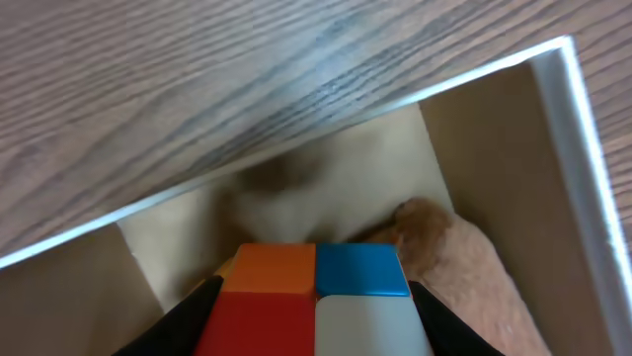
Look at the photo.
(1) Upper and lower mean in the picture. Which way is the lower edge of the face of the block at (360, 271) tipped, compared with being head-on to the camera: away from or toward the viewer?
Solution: Toward.
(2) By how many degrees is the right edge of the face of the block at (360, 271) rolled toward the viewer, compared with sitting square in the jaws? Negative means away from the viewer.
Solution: -1
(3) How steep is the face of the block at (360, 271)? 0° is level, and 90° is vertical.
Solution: 73 degrees.
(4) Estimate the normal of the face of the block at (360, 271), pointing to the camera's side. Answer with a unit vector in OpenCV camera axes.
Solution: (0.02, -0.91, -0.42)
